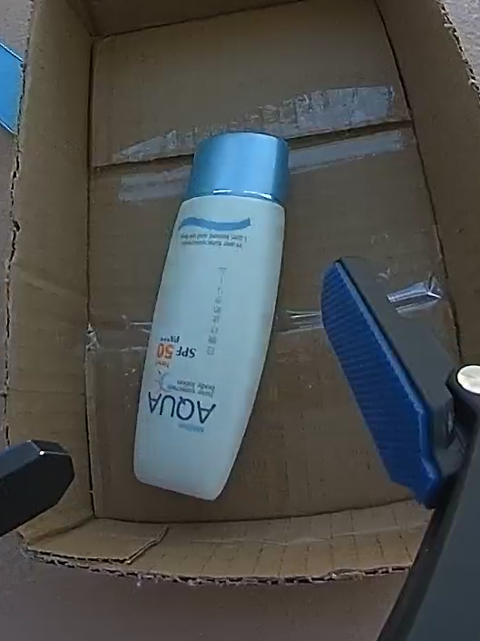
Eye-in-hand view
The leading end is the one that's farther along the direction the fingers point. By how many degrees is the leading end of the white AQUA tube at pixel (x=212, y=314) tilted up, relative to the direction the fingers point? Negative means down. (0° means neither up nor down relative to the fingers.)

48

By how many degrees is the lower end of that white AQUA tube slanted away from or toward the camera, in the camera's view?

toward by 9°

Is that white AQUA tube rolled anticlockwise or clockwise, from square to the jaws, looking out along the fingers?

clockwise

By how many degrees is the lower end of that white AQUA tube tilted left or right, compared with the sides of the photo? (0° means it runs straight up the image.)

left by 10°

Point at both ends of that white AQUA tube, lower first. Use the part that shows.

(x=176, y=494) and (x=241, y=130)

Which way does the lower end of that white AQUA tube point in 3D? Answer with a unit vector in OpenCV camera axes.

(-0.15, 0.98, -0.13)

